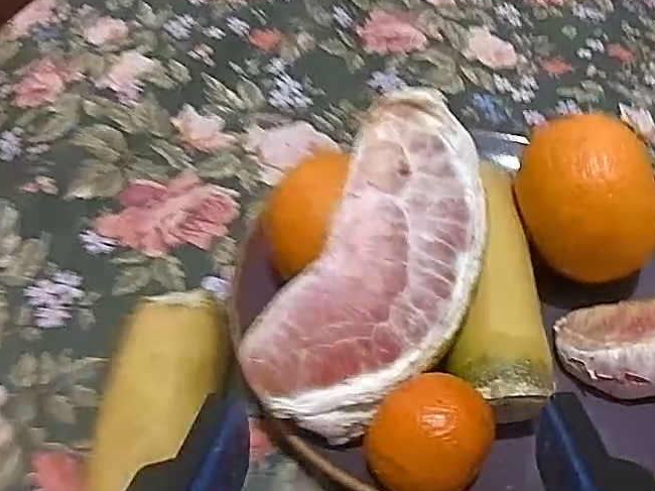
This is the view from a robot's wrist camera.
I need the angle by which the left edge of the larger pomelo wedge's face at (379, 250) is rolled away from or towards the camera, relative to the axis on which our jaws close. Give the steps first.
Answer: Normal (right, down, forward): (0.11, -0.33, -0.94)
Line between the fingertips: (1.00, 0.01, -0.10)
Result: Towards the camera by 12 degrees.
